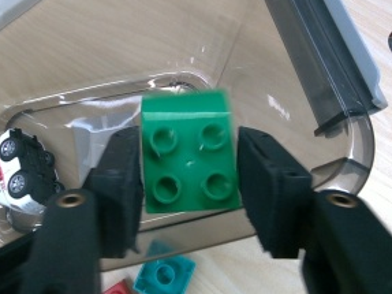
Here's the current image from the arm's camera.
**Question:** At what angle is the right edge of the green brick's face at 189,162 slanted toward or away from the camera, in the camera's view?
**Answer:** 2 degrees away from the camera

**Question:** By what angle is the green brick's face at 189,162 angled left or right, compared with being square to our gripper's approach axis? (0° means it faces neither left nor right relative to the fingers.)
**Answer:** 3 degrees left

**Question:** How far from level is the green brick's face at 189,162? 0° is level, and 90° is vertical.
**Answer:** 17 degrees

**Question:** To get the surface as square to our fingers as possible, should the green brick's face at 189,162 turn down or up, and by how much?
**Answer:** Turn it 21 degrees down

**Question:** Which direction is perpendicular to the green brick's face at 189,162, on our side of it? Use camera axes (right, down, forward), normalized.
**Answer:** (0.06, -0.02, -1.00)

